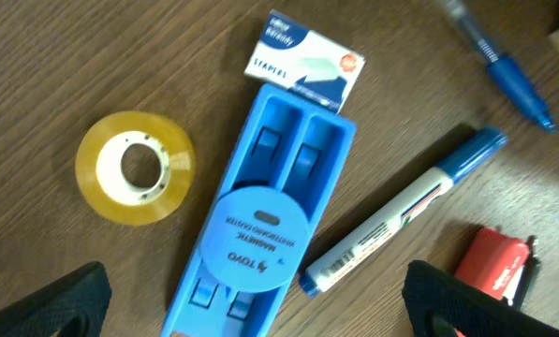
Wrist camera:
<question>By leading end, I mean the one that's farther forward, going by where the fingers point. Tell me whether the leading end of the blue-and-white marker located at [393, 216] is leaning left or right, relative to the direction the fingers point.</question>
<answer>right</answer>
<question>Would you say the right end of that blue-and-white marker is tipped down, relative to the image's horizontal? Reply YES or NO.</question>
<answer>NO</answer>
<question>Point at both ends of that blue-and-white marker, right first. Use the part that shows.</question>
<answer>[499, 130] and [303, 289]</answer>
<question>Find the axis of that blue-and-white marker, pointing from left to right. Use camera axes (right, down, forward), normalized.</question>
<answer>x=0.78, y=-0.63, z=0.03</answer>
